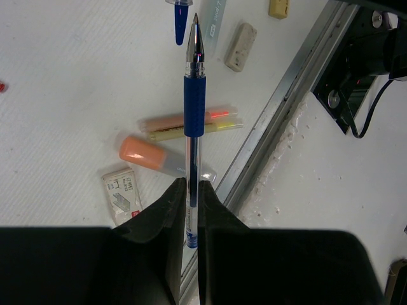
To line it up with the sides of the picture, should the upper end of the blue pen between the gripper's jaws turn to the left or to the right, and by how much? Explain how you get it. Ends: upper [196, 14]; lower [191, 248]
Result: turn it 1 deg to the left
